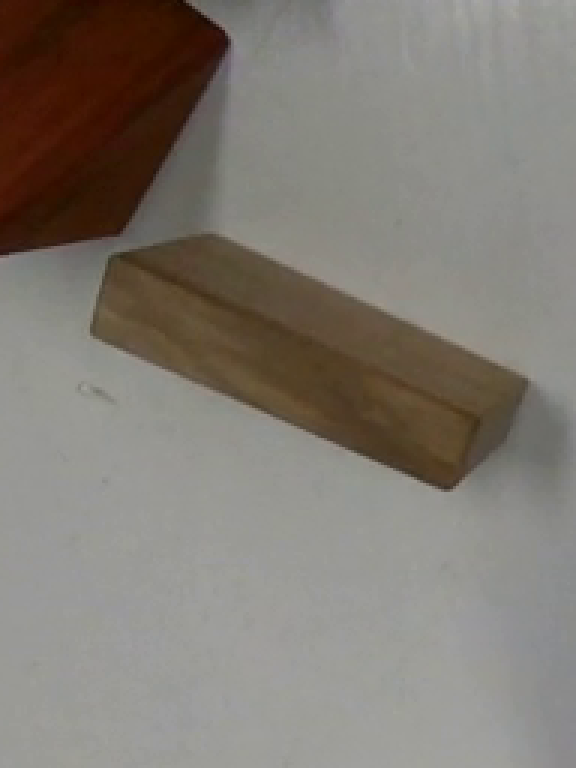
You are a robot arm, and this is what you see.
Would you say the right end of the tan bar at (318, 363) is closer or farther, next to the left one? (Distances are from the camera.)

closer

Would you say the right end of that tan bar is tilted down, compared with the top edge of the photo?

yes

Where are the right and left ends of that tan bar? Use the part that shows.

(501, 446) and (105, 266)

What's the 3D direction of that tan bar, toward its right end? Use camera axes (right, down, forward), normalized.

(0.87, 0.41, -0.28)

